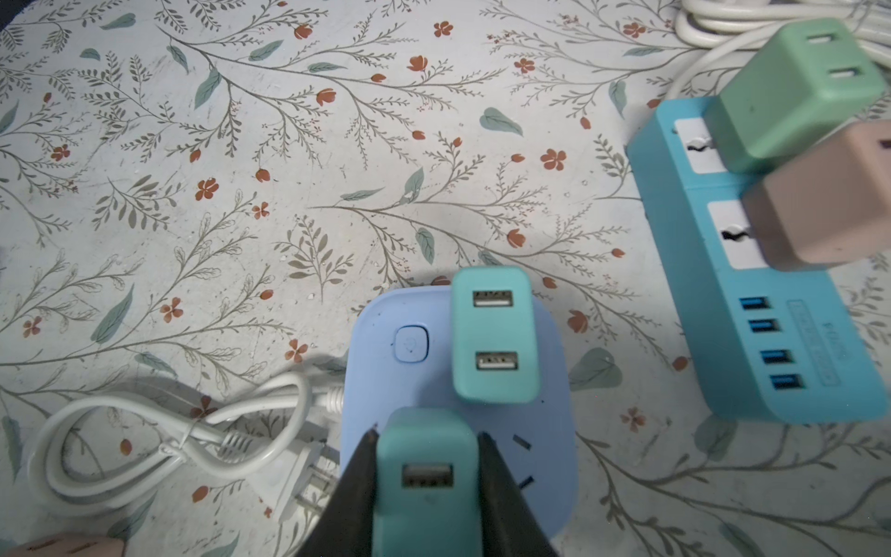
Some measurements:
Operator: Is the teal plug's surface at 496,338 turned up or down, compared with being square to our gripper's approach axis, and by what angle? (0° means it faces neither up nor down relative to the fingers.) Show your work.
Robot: Normal (right, down, forward): (-0.03, -0.27, -0.96)
Fingers: (-0.06, -0.47, 0.88)
Result: 44 degrees up
